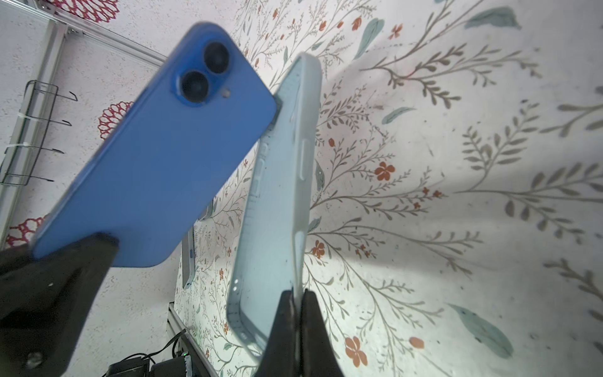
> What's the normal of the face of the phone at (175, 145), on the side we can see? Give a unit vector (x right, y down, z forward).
x=0.56, y=0.54, z=-0.63
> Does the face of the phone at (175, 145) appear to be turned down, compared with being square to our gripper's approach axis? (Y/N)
Y
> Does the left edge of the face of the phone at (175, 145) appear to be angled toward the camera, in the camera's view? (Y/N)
Y
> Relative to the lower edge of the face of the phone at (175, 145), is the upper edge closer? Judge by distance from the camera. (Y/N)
Y
